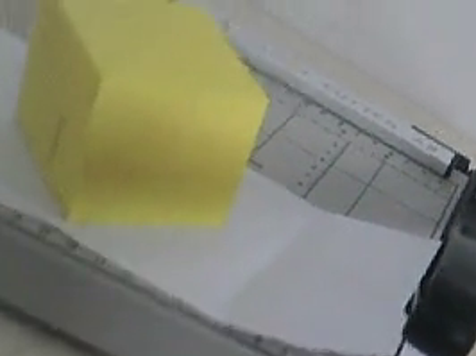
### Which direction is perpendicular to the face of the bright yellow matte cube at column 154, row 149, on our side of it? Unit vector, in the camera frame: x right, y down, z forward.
[0.36, 0.60, -0.72]

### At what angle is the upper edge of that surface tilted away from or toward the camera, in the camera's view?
38 degrees toward

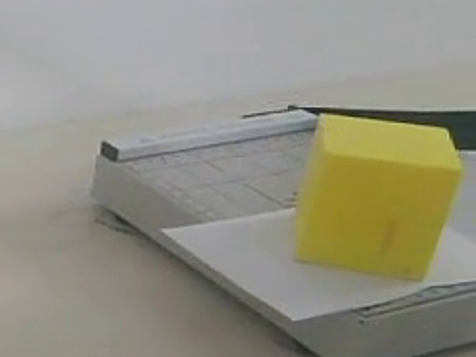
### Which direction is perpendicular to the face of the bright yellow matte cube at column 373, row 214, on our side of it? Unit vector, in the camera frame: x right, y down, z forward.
[-0.05, 0.35, -0.93]

